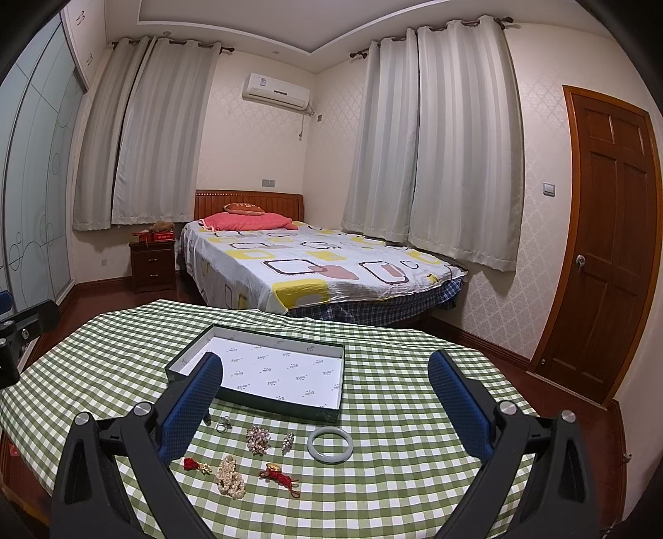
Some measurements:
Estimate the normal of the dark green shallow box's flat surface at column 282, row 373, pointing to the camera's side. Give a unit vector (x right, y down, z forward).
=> x=0.10, y=-0.96, z=-0.25
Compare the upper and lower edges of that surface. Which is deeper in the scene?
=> the upper edge
